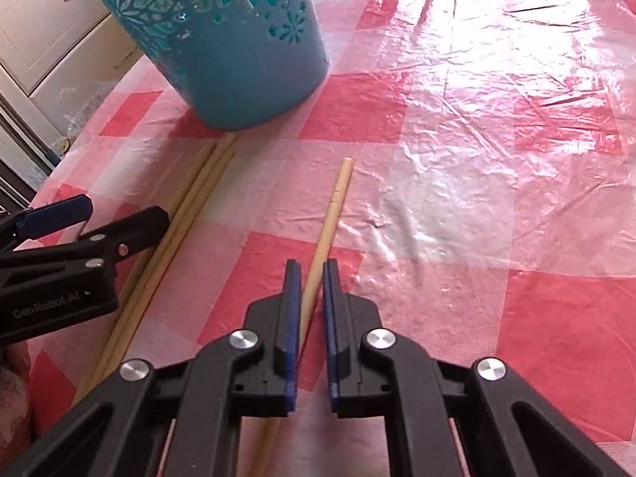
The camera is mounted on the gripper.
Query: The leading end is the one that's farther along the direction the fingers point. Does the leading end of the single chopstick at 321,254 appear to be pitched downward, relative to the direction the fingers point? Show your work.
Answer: Ends: upper 348,157; lower 294,351
Axis, lower to upper (right, down, forward): (0.25, -0.86, 0.45)
Fingers: (-0.01, -0.40, 0.92)
Result: no
